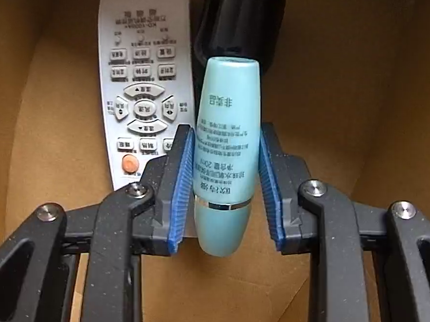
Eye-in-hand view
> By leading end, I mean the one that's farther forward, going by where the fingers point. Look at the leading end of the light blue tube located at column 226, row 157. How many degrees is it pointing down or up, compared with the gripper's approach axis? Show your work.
Ends: upper column 234, row 57; lower column 219, row 256
Axis, lower to upper (right, down, forward): (0.06, -0.94, -0.32)
Fingers: (0.03, -0.57, 0.82)
Result: 74 degrees up.
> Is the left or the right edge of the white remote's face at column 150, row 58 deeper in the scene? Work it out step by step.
Normal (right, down, forward): (-0.09, 0.33, -0.94)
Result: Left.
